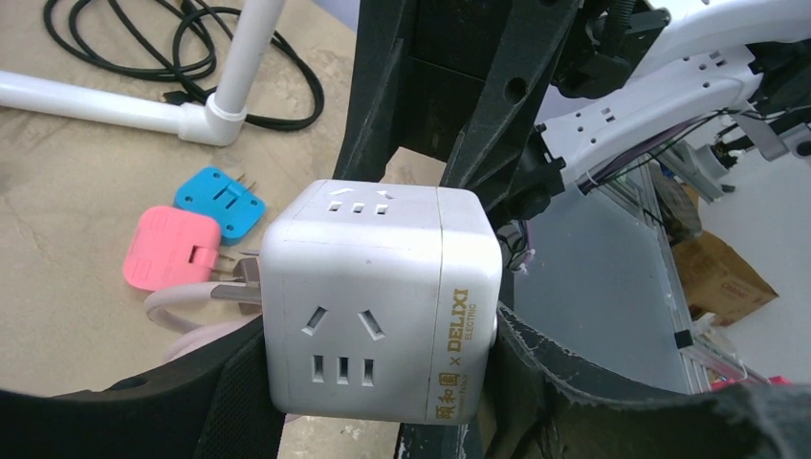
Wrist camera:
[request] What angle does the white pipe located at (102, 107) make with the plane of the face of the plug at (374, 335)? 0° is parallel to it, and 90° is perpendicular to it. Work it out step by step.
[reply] Ends: right (182, 121); left (0, 89)
Axis, left to right (right, down, forward): (0.79, 0.03, 0.61)
Other normal: (-0.04, 0.31, -0.95)
Result: 37 degrees.
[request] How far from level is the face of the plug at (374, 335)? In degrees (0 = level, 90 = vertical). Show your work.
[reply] Normal (right, down, forward): (-0.04, 0.31, -0.95)
Up: (0.53, -0.48, -0.70)
Result: 60 degrees.
